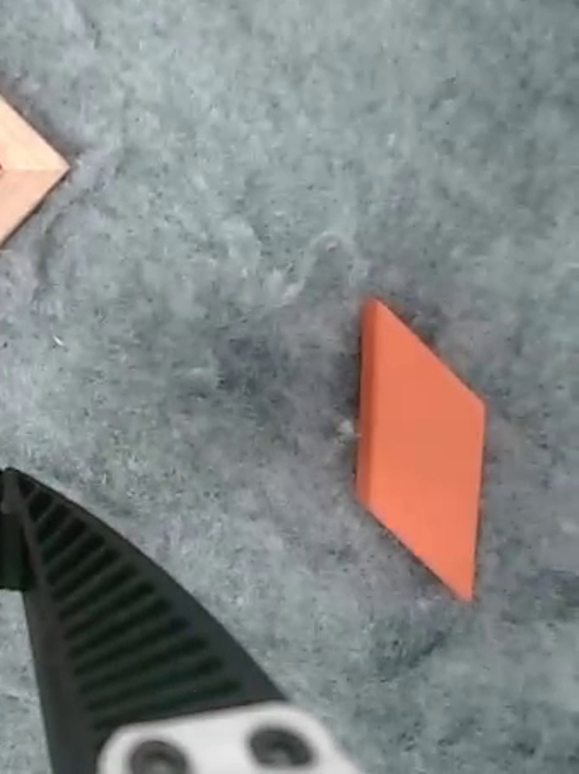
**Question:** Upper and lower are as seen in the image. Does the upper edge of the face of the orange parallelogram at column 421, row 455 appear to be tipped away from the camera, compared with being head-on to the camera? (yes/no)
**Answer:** No.

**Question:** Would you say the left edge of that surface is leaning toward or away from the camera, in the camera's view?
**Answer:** Toward the camera.

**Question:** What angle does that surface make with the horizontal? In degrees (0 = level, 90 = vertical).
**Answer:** 0°.

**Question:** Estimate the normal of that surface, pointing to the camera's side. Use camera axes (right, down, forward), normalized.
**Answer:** x=0.30, y=0.17, z=-0.94

